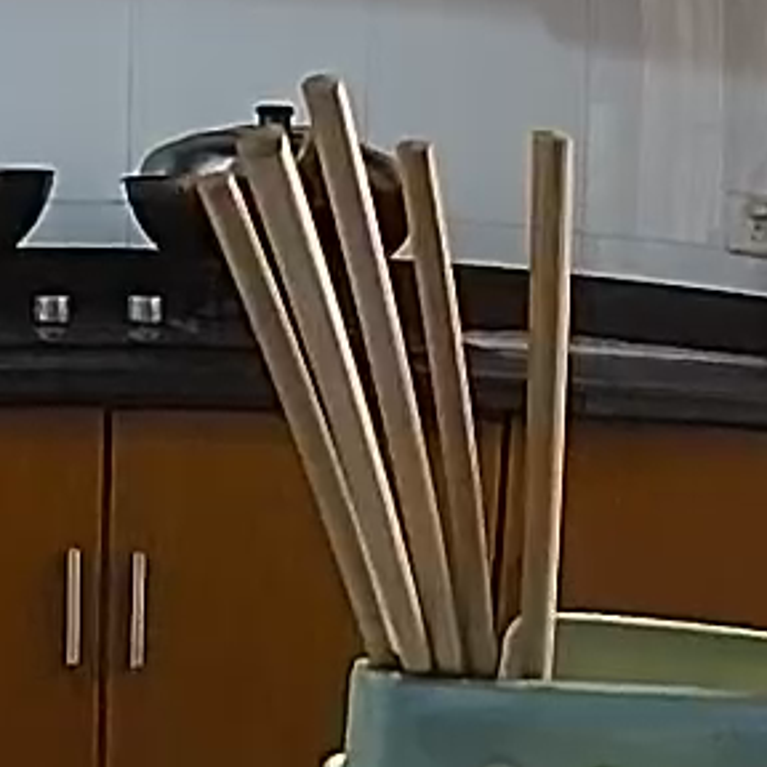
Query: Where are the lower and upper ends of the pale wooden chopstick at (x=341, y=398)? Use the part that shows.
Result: (x=422, y=673) and (x=252, y=127)
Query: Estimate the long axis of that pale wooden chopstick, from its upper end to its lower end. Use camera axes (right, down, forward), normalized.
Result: (0.24, 0.87, 0.43)
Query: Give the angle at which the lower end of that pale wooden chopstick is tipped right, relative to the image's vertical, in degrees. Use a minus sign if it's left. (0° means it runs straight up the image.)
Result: 17
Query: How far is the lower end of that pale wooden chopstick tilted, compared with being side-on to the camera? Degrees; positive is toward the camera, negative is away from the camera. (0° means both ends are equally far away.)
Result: -26
